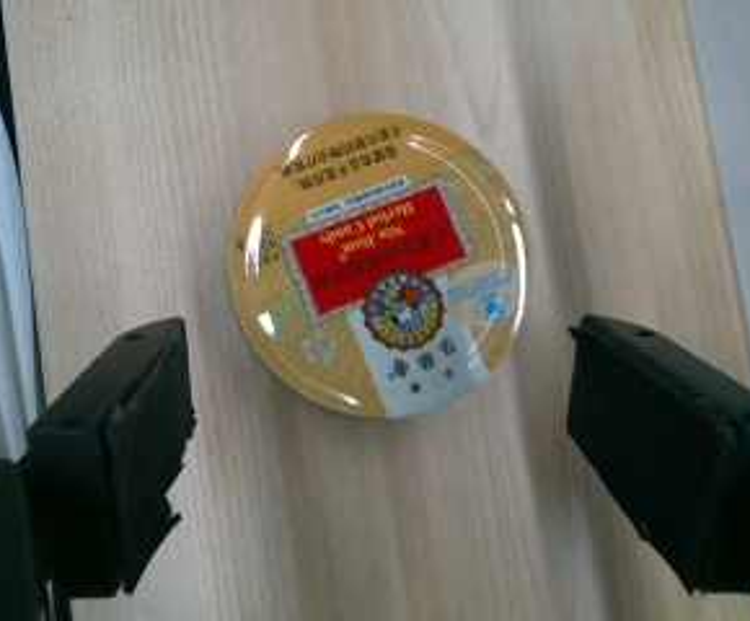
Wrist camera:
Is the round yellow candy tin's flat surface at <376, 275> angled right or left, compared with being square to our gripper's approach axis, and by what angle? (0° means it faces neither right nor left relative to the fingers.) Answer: right by 3 degrees
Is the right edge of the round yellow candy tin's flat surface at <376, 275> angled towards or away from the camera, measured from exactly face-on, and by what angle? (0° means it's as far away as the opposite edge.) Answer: away by 8 degrees
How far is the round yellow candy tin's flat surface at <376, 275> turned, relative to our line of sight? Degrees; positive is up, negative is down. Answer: 8
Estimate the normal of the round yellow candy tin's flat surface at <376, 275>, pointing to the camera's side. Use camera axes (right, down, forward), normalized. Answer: x=0.13, y=-0.07, z=-0.99
